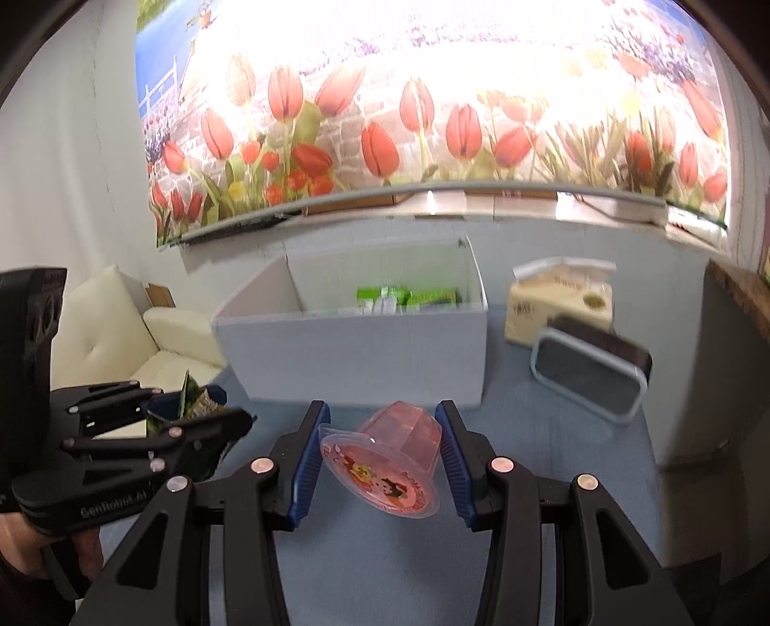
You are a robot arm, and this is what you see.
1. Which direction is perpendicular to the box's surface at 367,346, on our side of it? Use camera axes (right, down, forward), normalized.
[-0.14, 0.53, -0.84]
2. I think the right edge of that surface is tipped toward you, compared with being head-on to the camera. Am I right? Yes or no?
yes
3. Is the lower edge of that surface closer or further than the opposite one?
further
